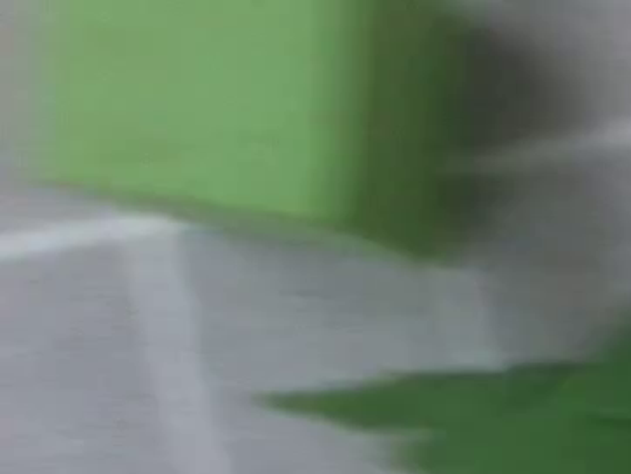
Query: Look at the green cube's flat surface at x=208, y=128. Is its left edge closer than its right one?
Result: no
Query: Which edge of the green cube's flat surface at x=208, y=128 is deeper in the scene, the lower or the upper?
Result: upper
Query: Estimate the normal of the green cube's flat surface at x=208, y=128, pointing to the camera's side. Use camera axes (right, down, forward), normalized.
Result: x=-0.38, y=-0.16, z=-0.91
